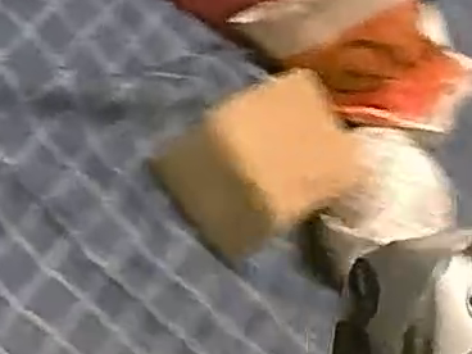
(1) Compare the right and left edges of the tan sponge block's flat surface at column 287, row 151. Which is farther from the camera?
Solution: Right
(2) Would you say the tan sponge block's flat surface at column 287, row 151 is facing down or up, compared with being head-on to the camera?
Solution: Up
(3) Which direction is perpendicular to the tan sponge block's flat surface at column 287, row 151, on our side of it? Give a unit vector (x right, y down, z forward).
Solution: (0.50, -0.31, -0.81)
